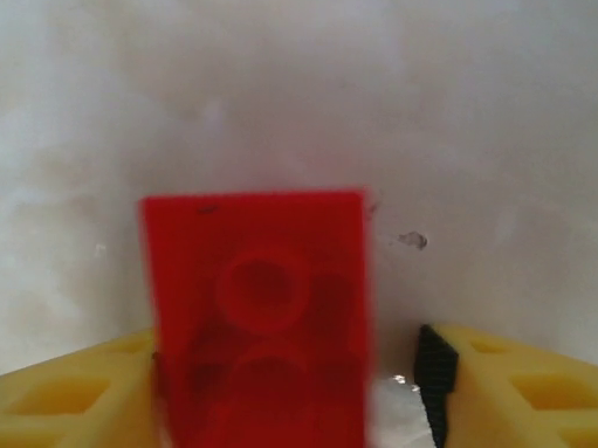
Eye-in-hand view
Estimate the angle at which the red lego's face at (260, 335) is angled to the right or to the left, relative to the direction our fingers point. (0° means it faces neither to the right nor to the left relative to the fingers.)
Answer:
right by 1 degree
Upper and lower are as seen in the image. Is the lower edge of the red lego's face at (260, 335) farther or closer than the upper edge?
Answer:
farther
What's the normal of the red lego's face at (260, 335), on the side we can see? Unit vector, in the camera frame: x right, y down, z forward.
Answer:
[0.00, 0.18, -0.98]
